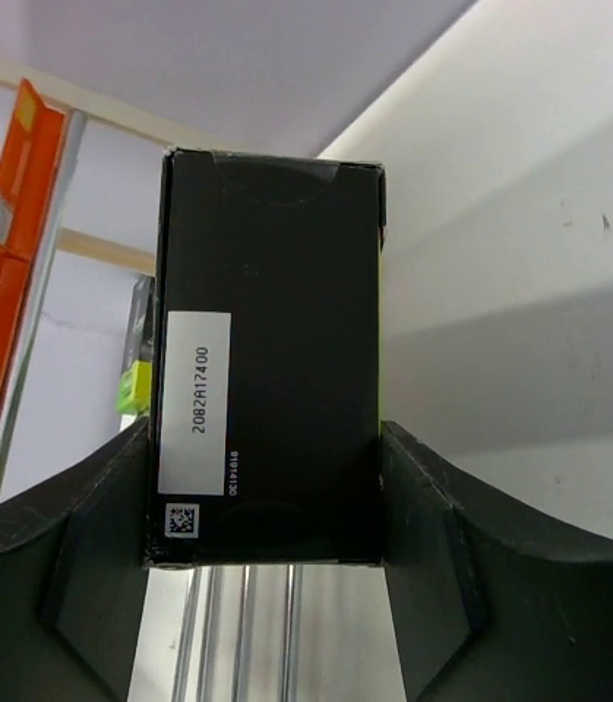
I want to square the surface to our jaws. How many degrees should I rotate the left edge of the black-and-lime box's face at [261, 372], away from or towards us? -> Turn it away from us by 4°.
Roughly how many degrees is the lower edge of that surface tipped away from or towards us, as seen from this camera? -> Towards by 6°.
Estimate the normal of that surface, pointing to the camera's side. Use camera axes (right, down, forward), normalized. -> (0.15, -0.14, -0.98)
